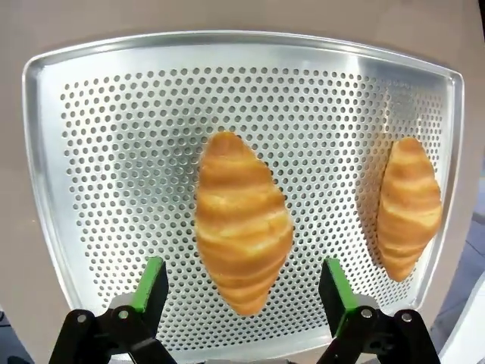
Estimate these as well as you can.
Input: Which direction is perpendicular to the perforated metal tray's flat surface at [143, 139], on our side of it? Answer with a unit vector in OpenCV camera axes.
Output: x=0.19, y=0.26, z=-0.95
